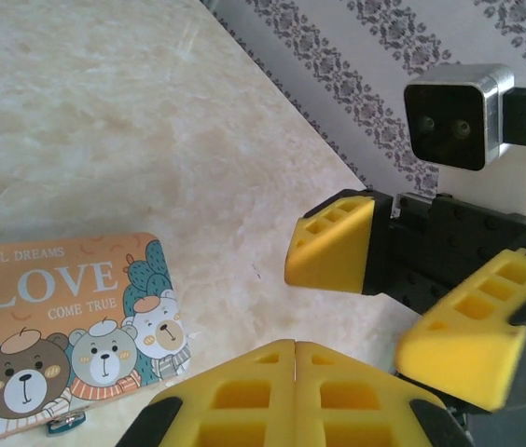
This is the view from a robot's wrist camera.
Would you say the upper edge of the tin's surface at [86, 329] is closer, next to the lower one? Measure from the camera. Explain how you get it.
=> Normal (right, down, forward): (0.46, -0.49, -0.74)
Result: nope
